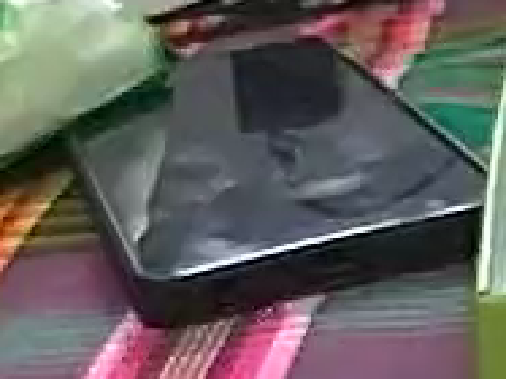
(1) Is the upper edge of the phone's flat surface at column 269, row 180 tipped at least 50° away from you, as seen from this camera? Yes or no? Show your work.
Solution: Normal (right, down, forward): x=-0.15, y=-0.94, z=-0.32
Result: Yes
